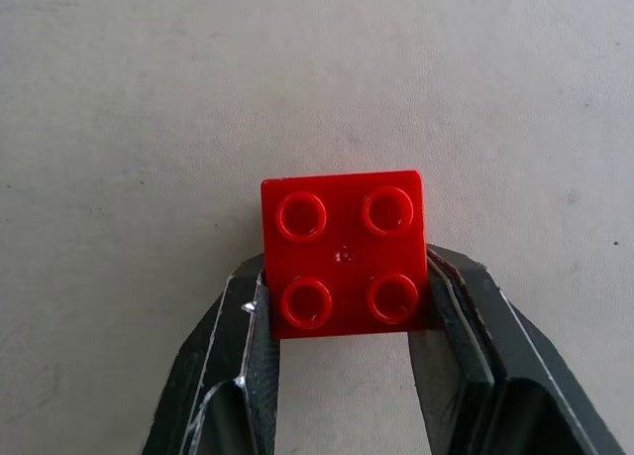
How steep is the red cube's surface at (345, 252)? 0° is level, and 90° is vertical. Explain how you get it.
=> Normal (right, down, forward): (-0.04, -0.01, -1.00)
Up: (0.04, -0.08, -1.00)
Result: 6 degrees
